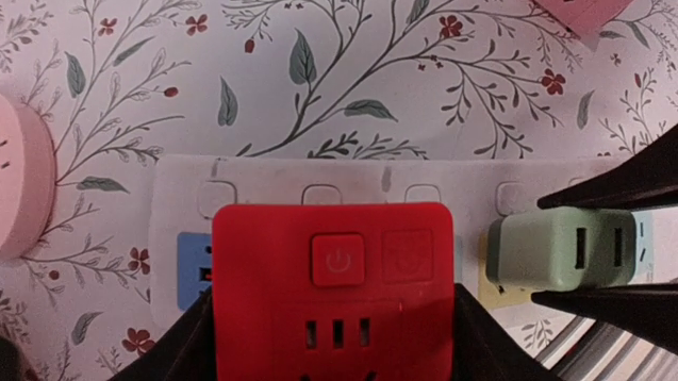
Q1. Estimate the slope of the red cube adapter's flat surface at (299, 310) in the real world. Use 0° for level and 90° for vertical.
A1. 3 deg.

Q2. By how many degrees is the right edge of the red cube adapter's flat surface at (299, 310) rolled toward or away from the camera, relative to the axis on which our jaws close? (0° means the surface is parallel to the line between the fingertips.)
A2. Away from the camera by 6 deg.

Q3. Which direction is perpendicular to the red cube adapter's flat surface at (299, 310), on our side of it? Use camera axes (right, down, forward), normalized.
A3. (0.11, -0.07, -0.99)

